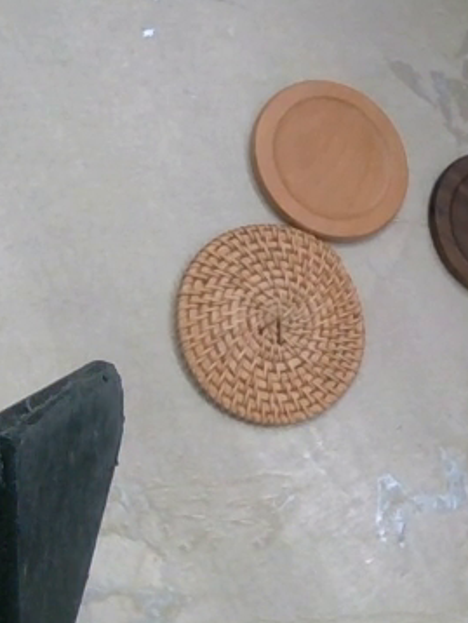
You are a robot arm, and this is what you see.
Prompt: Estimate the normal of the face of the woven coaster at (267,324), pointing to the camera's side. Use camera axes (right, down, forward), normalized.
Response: [0.29, -0.20, -0.94]

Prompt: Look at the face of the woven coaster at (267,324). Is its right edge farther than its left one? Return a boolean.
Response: True

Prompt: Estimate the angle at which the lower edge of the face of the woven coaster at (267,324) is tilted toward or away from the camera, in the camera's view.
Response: Toward by 11°.

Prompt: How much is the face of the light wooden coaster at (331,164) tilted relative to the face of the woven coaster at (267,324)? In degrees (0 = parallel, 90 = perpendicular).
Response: 0°.

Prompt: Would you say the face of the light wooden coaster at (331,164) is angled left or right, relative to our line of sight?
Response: Right.

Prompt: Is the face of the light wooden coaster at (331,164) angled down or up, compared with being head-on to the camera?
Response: Up.

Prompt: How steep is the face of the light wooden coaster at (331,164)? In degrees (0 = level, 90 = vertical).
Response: 0°.

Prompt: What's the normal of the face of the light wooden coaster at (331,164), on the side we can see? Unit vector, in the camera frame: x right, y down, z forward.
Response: [0.29, -0.20, -0.94]

